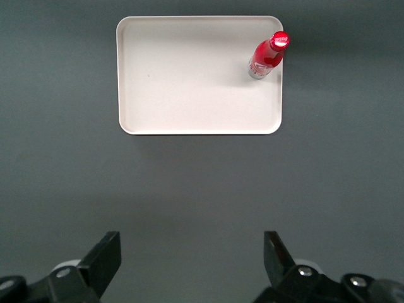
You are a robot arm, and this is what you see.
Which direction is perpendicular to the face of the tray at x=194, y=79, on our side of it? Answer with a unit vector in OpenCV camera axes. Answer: [-0.02, 0.10, -0.99]
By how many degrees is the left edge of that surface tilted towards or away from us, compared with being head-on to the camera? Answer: away by 3°
